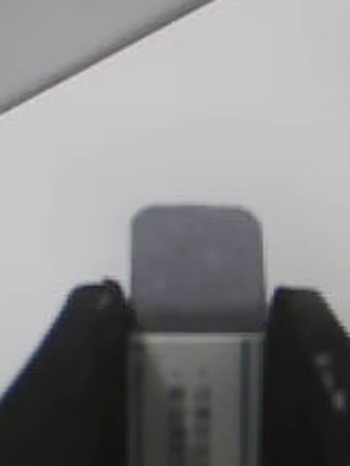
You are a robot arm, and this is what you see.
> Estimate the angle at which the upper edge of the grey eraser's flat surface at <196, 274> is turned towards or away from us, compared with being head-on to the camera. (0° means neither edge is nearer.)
19° away from us
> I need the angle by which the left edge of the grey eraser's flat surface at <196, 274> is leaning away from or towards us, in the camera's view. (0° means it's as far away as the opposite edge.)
4° away from us
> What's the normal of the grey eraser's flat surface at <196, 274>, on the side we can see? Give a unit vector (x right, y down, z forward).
(-0.09, -0.35, -0.93)
